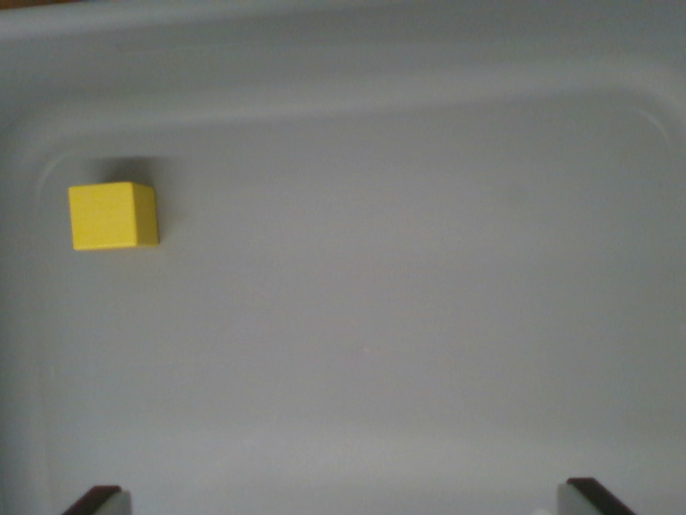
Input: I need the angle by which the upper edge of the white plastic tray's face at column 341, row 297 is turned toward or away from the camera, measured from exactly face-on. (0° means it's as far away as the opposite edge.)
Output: 4 deg toward the camera
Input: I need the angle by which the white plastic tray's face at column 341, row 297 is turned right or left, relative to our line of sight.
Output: 4 deg left
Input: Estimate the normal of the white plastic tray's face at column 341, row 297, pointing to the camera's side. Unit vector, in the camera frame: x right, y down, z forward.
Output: [-0.07, 0.01, -1.00]
